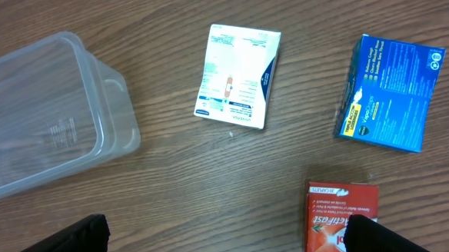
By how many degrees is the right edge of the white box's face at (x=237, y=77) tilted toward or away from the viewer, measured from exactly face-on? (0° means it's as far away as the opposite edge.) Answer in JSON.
{"direction": "toward", "degrees": 5}

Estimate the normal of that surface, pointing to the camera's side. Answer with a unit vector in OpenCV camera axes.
(-0.12, -0.07, -0.99)

